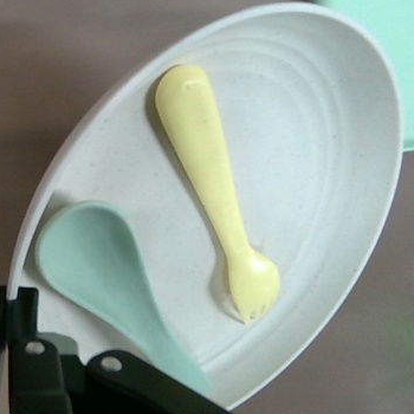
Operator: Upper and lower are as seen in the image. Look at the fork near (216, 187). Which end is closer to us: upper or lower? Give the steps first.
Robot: Ends: lower (266, 319); upper (169, 68)
Axis, upper to lower (right, down, forward): x=0.25, y=0.67, z=0.69
Result: Upper
